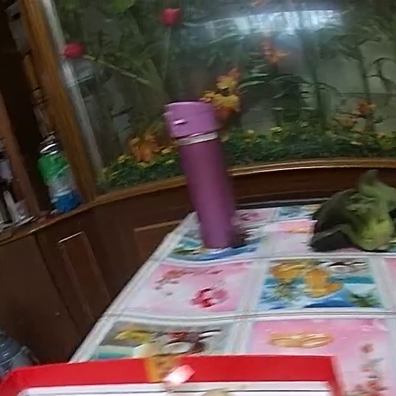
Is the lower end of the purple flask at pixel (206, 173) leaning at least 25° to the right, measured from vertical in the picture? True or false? False
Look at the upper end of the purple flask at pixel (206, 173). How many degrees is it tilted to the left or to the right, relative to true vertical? To the left by 3°
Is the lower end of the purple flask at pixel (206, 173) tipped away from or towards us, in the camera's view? Away from us
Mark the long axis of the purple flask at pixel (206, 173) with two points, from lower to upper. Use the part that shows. (224, 249) and (186, 99)
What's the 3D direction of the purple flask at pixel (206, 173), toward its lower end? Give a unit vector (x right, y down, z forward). x=0.23, y=0.95, z=0.22
